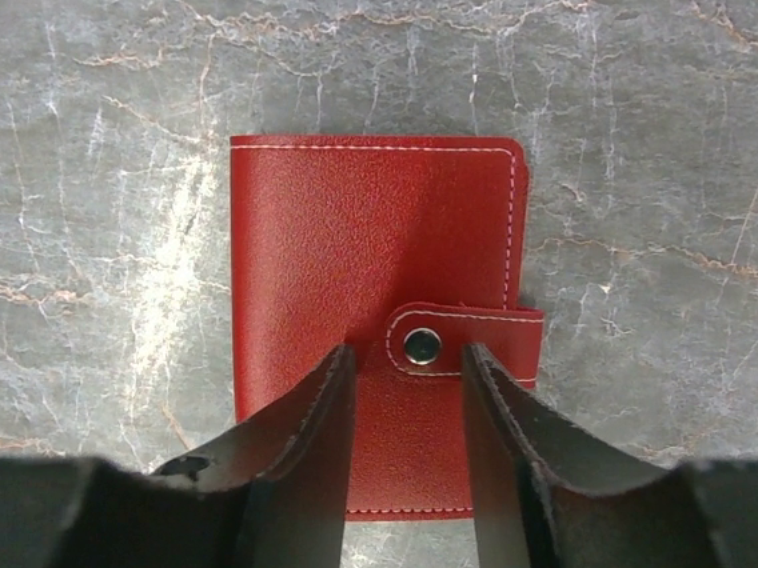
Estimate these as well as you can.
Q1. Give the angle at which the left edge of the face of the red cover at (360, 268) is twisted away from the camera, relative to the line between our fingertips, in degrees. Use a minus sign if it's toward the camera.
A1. -2

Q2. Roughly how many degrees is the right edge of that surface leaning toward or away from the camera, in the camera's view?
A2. 3 degrees toward

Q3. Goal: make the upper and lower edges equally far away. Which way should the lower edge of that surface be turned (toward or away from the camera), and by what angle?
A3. turn it 9 degrees toward the camera

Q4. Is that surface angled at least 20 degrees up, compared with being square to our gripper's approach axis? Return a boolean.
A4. true

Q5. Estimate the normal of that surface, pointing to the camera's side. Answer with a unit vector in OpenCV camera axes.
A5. x=-0.02, y=0.18, z=-0.98

